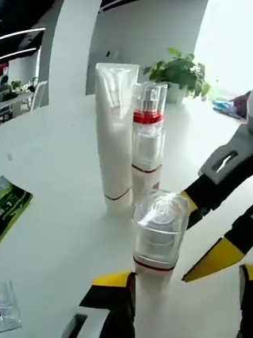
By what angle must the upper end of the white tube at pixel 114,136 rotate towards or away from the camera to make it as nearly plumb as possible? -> turn it 5 degrees towards the camera
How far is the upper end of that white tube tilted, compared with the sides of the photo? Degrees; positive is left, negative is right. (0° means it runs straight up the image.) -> 0
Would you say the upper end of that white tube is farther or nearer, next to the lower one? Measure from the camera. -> nearer
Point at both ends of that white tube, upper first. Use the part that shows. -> 119,62 and 119,211
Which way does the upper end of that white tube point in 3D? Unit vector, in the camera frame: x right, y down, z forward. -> [-0.03, -0.88, -0.48]
